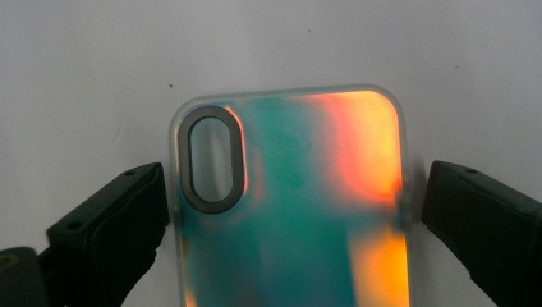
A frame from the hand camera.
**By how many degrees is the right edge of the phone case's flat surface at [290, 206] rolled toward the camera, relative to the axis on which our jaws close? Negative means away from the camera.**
0

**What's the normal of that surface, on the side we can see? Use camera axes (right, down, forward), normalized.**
[0.01, 0.01, -1.00]

